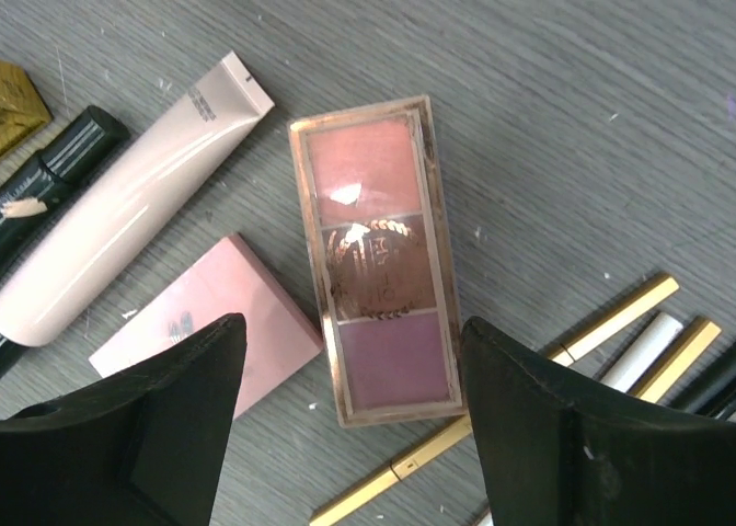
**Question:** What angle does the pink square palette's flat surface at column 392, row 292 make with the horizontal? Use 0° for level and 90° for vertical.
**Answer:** 3 degrees

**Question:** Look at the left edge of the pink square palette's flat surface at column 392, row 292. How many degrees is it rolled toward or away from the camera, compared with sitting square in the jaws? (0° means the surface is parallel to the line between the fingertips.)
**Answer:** away by 8 degrees

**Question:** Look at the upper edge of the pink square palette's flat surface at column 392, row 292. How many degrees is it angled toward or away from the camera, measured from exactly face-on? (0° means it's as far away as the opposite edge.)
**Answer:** toward by 6 degrees

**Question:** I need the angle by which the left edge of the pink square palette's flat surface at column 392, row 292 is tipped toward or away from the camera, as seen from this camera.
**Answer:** away by 4 degrees

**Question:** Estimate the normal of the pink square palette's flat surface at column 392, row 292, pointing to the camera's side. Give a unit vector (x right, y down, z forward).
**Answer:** (-0.11, 0.05, -0.99)

